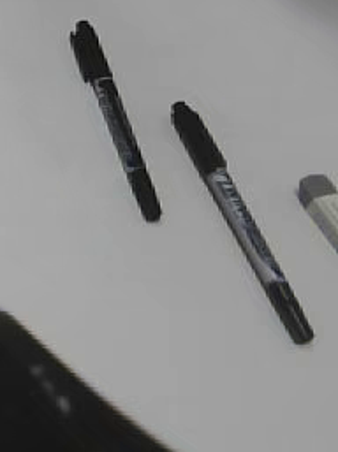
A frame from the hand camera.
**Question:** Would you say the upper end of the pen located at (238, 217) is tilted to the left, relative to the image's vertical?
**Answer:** Yep.

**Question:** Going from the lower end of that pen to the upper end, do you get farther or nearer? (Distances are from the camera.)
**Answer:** Farther.

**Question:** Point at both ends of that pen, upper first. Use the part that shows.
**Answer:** (175, 102) and (306, 342)

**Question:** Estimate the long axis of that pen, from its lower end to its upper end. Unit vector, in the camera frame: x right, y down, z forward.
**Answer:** (-0.34, -0.81, 0.49)

